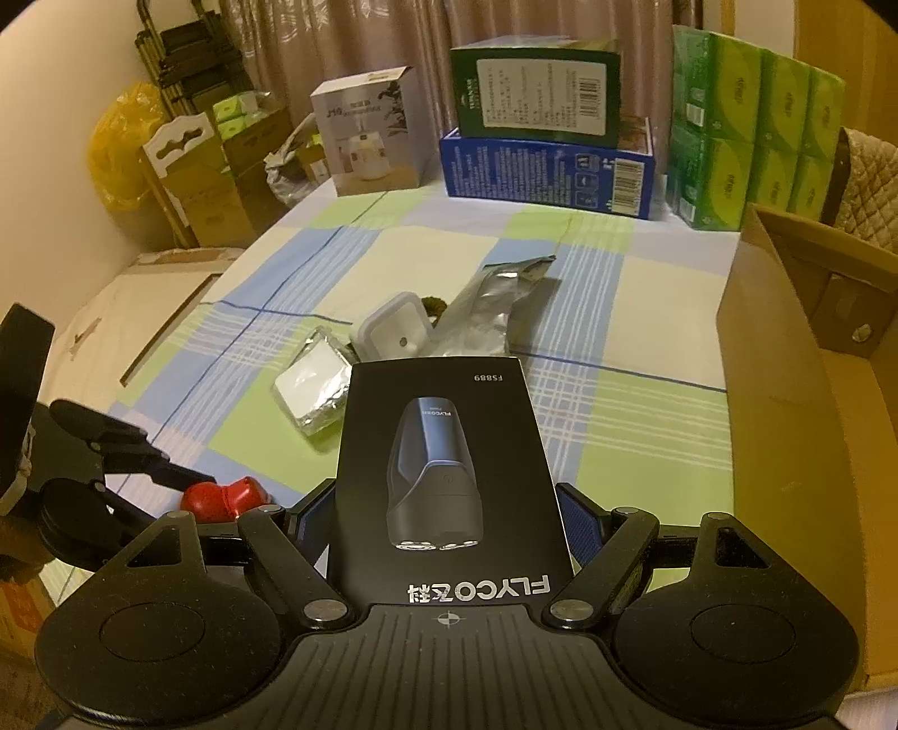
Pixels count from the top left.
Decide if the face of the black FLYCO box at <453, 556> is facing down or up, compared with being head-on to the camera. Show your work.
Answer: Normal (right, down, forward): (-0.04, -0.77, -0.63)
Result: up
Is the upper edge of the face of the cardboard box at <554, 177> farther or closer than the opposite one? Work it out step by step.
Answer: Normal (right, down, forward): (-0.36, 0.71, -0.61)
Result: closer
